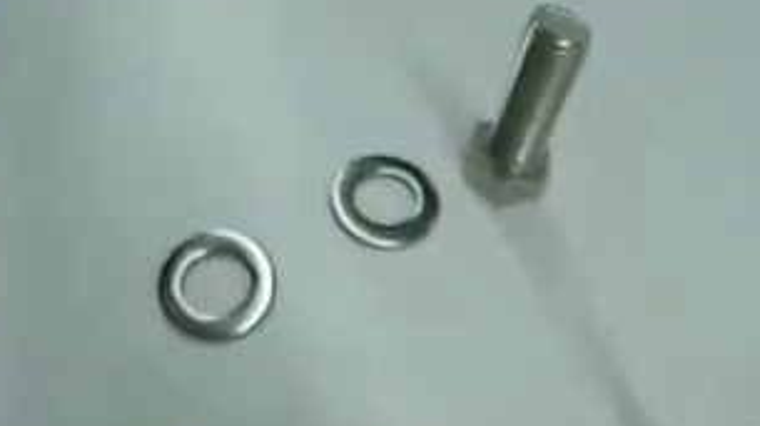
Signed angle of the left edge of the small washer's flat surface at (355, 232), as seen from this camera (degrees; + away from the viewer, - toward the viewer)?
-5
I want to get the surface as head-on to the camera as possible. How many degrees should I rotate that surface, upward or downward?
turn it down by 32 degrees
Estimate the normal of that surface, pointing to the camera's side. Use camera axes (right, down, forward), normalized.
x=0.11, y=-0.56, z=-0.82
